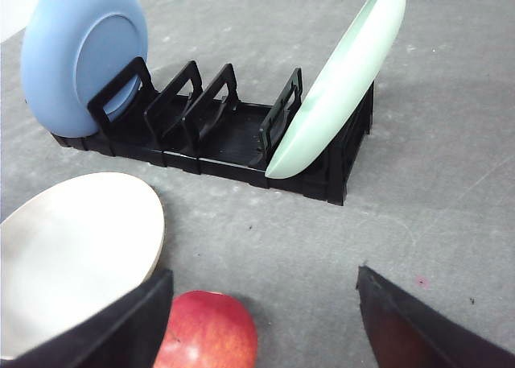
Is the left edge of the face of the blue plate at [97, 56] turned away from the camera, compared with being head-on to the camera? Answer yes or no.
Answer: No.
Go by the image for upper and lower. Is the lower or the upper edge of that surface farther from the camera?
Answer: The lower edge.
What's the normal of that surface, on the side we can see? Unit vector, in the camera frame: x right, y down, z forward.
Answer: x=0.89, y=0.40, z=-0.19
